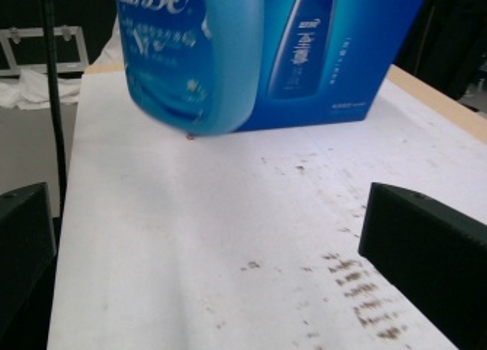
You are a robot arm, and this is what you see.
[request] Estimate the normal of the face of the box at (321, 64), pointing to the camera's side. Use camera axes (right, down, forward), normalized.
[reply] [0.31, 0.65, -0.69]
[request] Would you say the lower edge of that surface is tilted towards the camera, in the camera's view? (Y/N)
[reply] N
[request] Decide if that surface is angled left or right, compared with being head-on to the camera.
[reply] right
